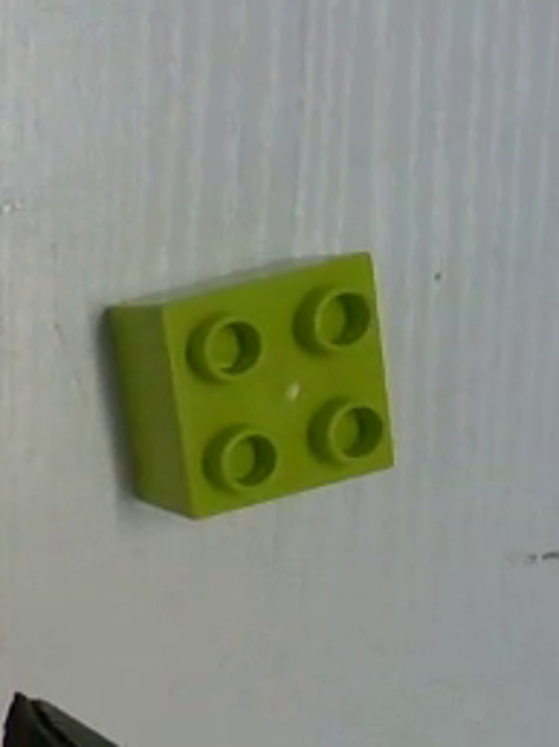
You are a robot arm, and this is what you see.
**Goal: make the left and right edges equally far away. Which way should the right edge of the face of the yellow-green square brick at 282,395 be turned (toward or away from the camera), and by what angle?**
Turn it 29° toward the camera.

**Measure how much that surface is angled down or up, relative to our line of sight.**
4° down.

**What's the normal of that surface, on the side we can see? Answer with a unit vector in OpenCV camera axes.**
x=0.48, y=0.05, z=-0.88

